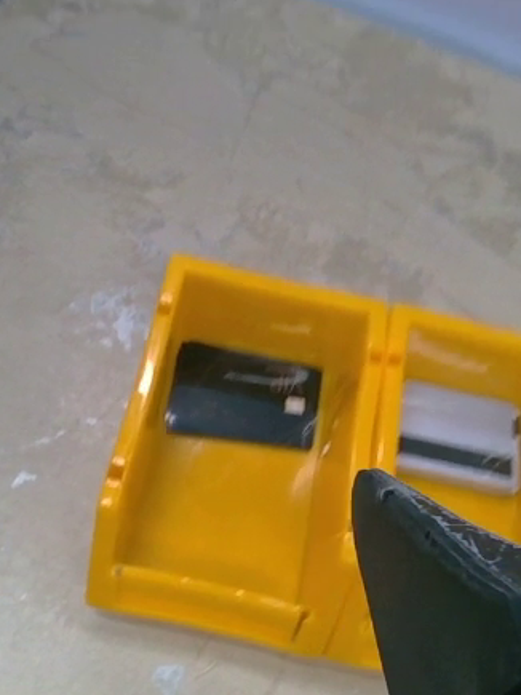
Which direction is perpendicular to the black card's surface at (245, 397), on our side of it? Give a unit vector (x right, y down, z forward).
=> [0.17, -0.42, -0.89]
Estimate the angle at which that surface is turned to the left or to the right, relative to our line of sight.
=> 9° right
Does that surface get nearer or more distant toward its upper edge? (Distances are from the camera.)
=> more distant
